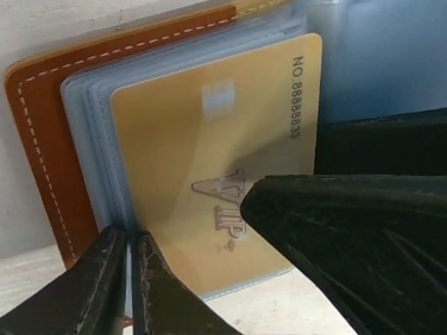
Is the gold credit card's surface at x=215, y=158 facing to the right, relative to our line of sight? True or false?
true
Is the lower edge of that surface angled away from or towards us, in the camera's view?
away
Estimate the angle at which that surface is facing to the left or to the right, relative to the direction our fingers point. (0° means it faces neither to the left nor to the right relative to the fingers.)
15 degrees right
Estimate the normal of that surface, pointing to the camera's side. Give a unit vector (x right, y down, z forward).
[0.36, 0.53, -0.77]
